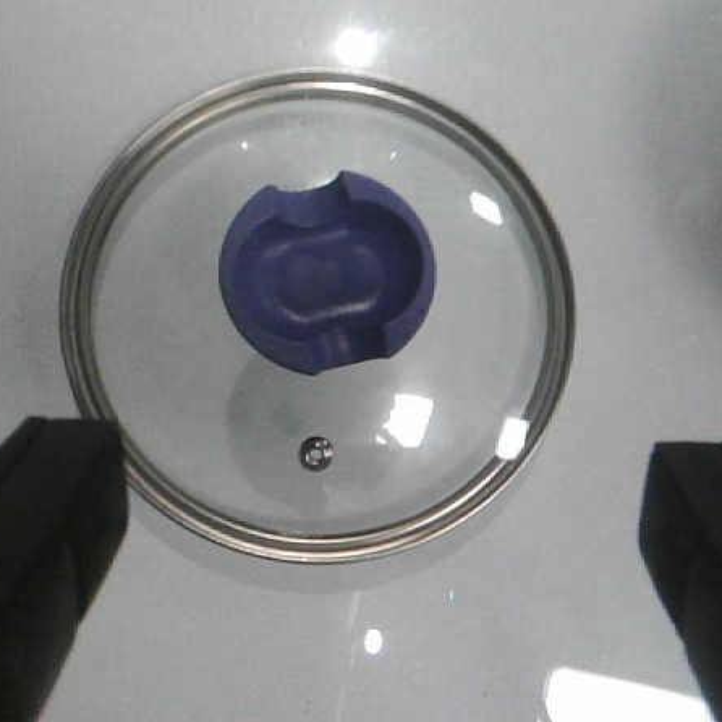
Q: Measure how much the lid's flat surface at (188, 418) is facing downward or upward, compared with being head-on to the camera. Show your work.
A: Normal (right, down, forward): [0.04, -0.12, -0.99]
Result: up by 3°
